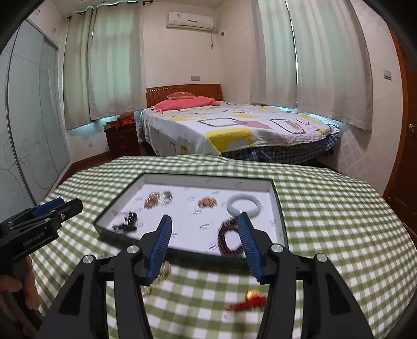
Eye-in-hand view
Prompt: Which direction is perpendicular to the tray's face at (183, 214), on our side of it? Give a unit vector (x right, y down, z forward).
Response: (-0.04, -0.89, -0.45)

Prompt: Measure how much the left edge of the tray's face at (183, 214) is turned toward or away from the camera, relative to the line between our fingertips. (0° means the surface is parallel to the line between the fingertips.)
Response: away by 3 deg

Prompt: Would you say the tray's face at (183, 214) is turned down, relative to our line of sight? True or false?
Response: false

